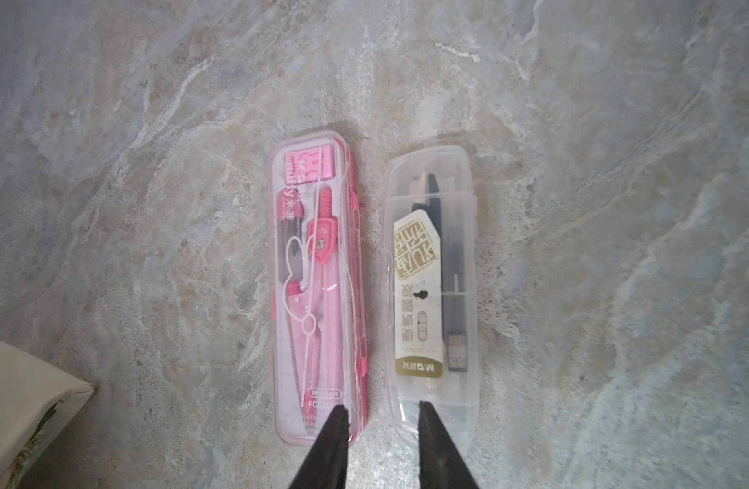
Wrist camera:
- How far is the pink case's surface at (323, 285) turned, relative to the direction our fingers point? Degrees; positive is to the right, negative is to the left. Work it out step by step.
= Normal (right, down, forward): (-0.26, -0.08, -0.96)
Fingers: (0.03, -0.41, 0.91)
Result: -15
